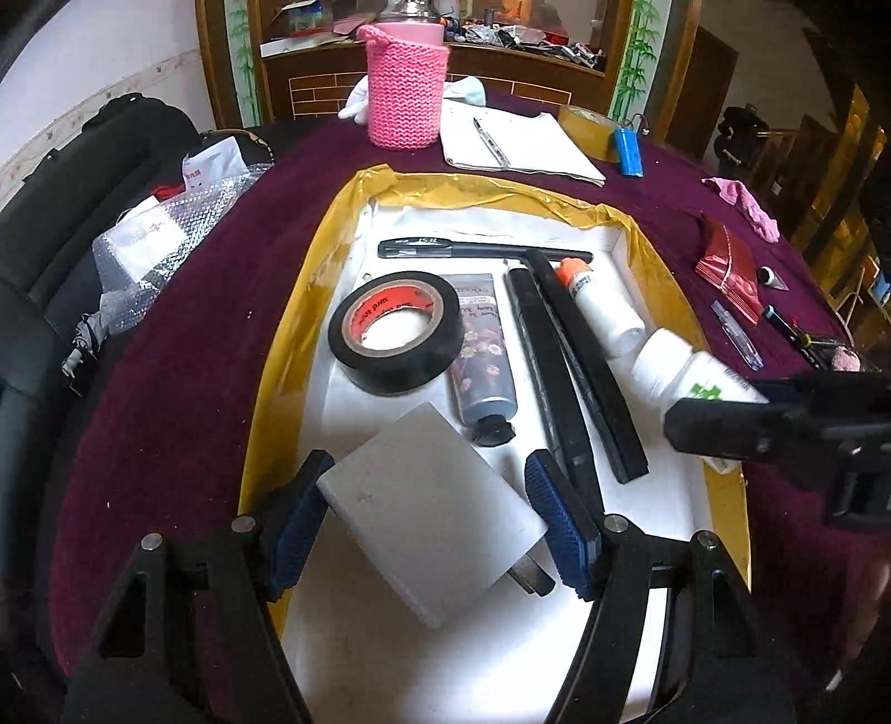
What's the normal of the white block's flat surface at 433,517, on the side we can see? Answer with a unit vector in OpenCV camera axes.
[0.06, -0.56, -0.82]

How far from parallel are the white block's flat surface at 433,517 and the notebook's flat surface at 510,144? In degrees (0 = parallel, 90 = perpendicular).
7°

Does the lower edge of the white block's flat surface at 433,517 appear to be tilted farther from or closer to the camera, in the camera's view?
Closer to the camera

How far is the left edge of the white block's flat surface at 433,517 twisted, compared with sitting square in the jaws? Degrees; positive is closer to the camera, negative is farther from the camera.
0

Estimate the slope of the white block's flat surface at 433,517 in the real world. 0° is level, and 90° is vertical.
2°

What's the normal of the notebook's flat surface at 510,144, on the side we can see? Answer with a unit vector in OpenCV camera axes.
[0.12, -0.48, -0.87]

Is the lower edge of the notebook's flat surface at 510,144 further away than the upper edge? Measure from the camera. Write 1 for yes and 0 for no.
0

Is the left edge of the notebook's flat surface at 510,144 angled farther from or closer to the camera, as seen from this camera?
Closer to the camera

